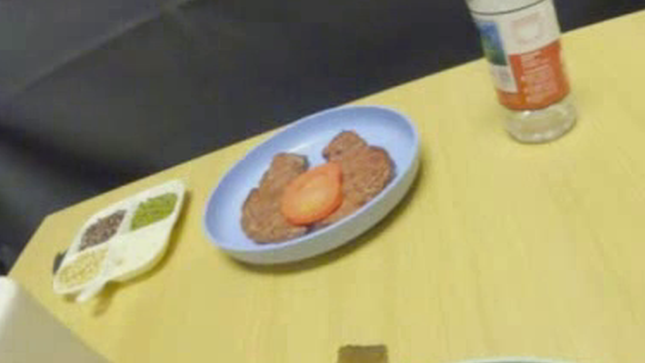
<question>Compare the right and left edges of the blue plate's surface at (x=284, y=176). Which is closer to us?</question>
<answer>Right.</answer>
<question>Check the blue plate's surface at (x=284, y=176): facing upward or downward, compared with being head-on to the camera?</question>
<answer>Up.</answer>
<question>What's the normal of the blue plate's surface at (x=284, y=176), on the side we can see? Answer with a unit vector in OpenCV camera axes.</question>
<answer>[-0.44, -0.73, -0.53]</answer>
